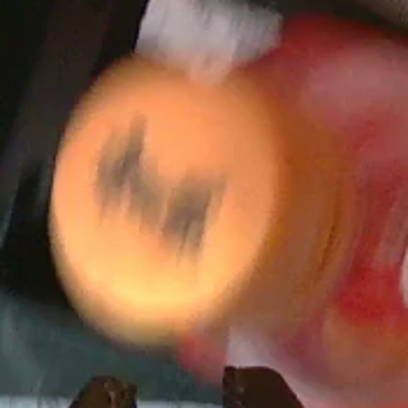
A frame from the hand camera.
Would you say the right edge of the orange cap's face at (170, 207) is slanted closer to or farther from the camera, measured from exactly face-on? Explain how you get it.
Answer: Normal (right, down, forward): (-0.38, -0.05, -0.92)
Result: Closer to the camera
